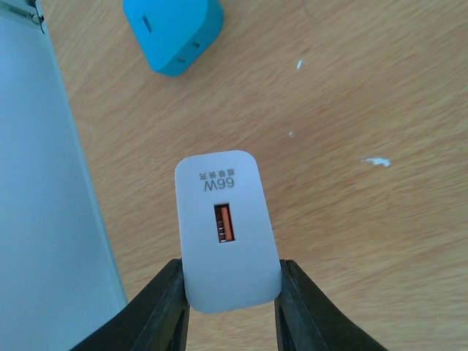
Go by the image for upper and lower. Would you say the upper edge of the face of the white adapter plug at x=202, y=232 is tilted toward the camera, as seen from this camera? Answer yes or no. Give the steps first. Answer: Normal (right, down, forward): x=0.10, y=-0.36, z=-0.93
Result: no
